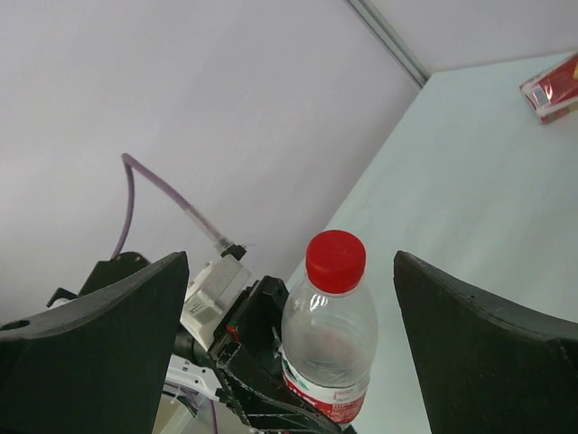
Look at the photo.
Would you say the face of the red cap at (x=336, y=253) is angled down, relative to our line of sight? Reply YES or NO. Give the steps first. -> Normal (right, down, forward): x=-0.15, y=-0.68, z=-0.71
Result: NO
